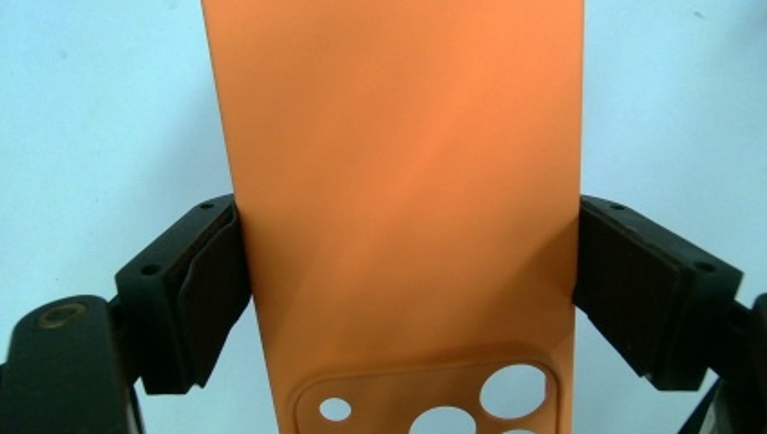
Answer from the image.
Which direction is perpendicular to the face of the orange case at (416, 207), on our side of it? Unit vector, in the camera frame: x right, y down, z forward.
(0.02, 0.23, -0.97)

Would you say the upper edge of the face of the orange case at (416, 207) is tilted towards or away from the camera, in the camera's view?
towards

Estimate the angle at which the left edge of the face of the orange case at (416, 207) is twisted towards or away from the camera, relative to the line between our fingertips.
towards by 1 degree

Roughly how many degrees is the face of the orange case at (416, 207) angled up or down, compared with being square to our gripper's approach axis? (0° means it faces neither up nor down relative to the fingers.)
up by 5 degrees

